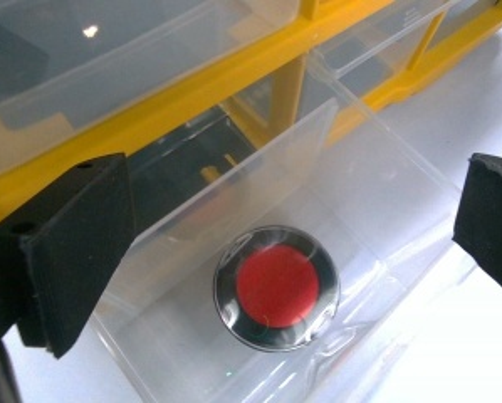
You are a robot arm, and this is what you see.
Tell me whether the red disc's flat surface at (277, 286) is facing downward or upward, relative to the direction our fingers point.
upward
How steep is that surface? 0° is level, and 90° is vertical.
3°
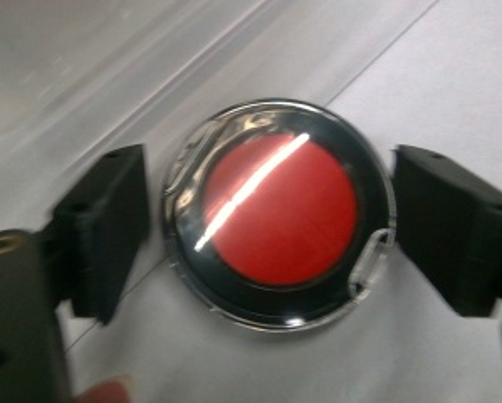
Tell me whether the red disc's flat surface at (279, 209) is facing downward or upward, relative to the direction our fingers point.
upward
